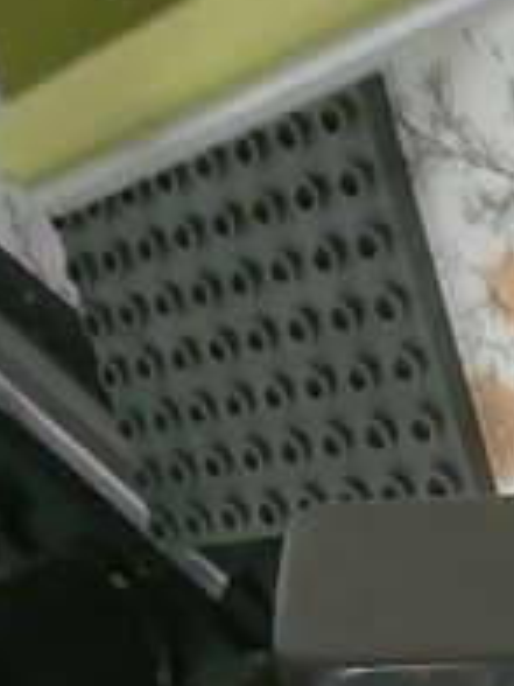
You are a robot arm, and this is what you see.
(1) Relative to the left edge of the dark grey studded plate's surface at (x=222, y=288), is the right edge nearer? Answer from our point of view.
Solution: Yep.
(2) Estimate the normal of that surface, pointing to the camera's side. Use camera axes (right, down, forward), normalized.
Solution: [-0.67, 0.23, -0.70]
